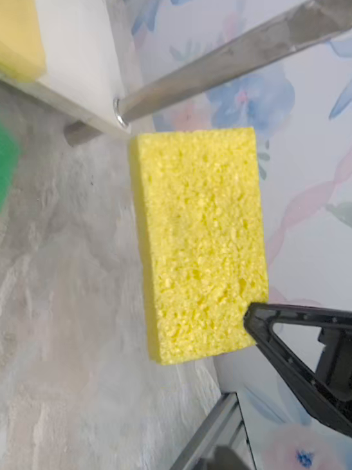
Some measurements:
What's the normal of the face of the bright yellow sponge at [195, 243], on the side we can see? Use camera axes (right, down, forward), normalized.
[0.48, 0.00, -0.88]

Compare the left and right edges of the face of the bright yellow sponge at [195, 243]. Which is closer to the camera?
Left.

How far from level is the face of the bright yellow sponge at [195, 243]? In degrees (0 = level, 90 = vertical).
44°.

